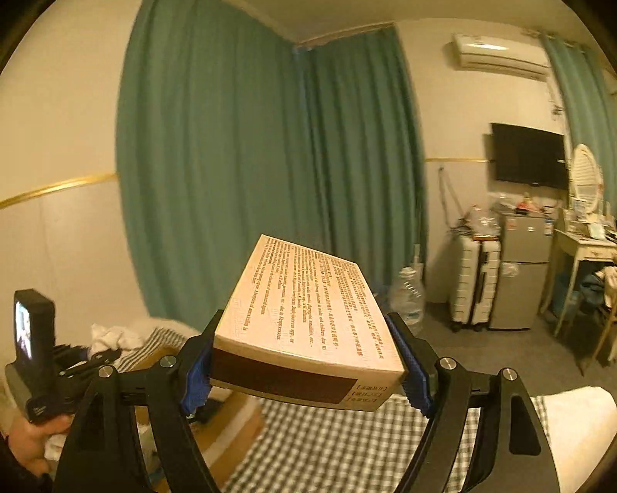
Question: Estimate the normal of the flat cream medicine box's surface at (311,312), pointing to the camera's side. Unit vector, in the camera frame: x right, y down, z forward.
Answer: [0.27, -0.90, -0.33]

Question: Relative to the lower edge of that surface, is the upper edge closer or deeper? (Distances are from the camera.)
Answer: deeper

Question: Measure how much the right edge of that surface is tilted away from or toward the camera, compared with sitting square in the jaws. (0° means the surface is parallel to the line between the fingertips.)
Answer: 16° away

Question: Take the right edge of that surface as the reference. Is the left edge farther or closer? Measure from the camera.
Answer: closer

